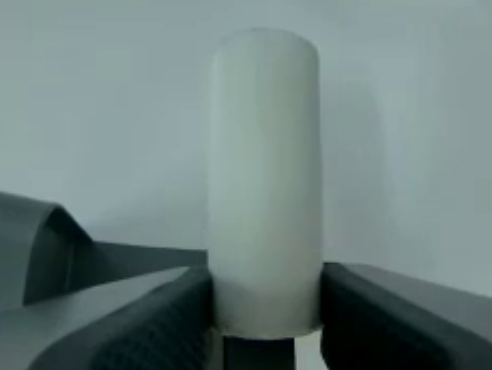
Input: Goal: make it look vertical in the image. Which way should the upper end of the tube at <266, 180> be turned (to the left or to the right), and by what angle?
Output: 0 deg.
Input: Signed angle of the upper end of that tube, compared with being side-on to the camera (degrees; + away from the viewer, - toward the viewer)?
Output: 6
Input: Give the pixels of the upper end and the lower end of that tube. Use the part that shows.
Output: <265, 31> and <267, 339>
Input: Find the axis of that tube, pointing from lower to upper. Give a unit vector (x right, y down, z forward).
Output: (0.00, -1.00, 0.07)
